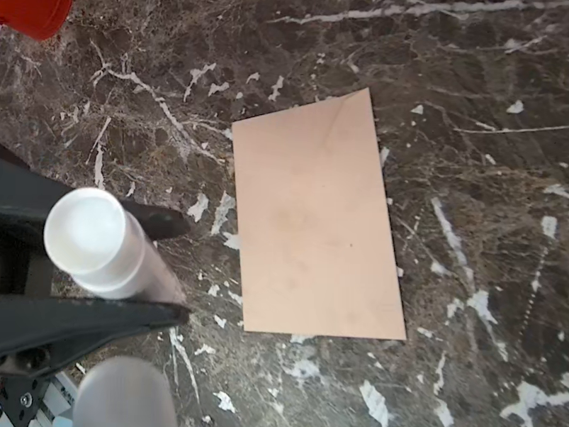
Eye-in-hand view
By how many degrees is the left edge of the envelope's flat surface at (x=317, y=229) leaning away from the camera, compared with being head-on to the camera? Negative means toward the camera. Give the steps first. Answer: Normal (right, down, forward): [-0.38, -0.10, -0.92]
Result: 19
